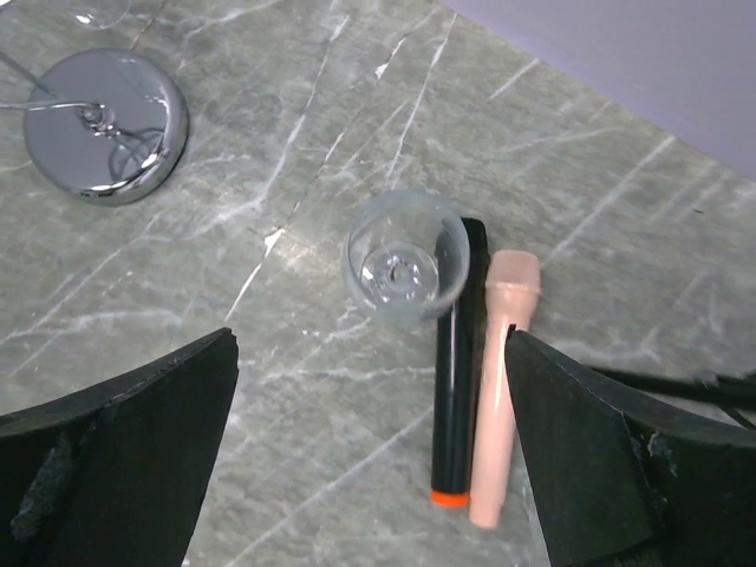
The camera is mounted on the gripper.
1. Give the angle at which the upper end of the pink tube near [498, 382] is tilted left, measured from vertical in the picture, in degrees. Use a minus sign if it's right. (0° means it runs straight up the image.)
-5
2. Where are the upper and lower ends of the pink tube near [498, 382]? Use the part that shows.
[510, 250] and [484, 527]
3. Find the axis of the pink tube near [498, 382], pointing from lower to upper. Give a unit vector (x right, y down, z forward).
x=0.09, y=-1.00, z=0.01
